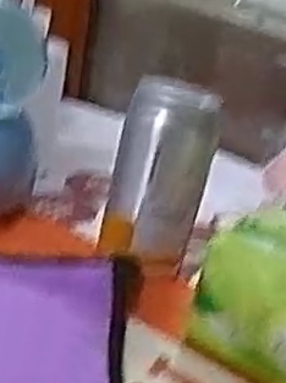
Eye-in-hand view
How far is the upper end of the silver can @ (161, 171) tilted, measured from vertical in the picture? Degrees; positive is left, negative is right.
-12
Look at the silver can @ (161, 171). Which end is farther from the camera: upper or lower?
the lower end
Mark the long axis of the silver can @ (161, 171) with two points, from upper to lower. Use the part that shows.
(179, 81) and (142, 262)
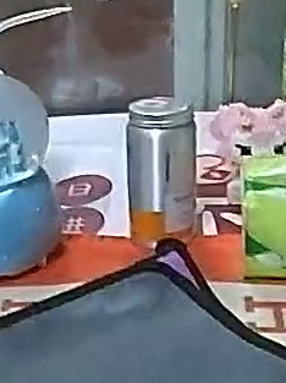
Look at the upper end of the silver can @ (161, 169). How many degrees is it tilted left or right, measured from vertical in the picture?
left by 4°
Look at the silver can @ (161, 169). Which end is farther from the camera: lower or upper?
the lower end
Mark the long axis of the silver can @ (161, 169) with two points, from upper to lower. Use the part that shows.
(156, 98) and (166, 240)
